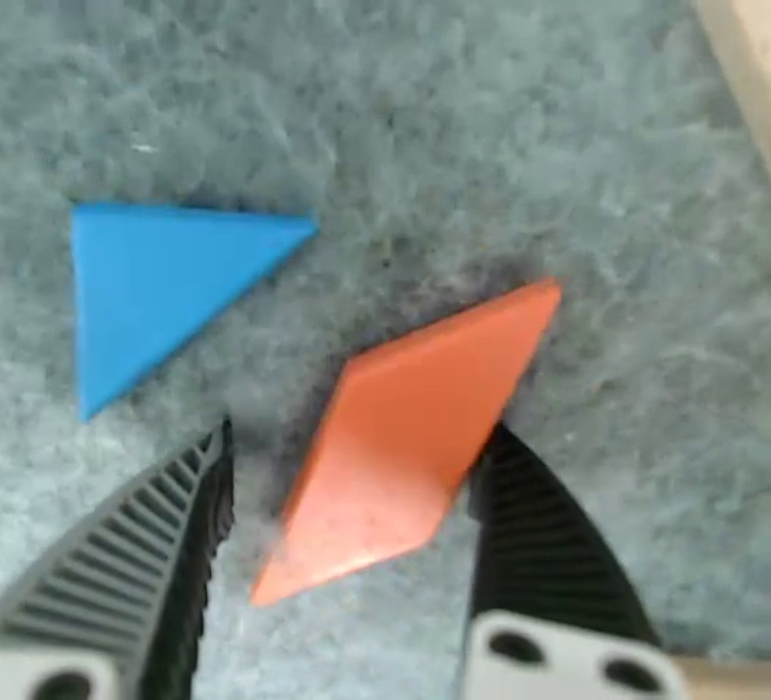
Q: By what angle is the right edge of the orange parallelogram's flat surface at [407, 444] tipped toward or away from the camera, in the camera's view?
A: away from the camera by 10 degrees
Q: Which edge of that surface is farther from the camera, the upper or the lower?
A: the lower edge
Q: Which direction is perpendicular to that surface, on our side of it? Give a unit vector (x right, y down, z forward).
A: [0.12, 0.46, -0.88]
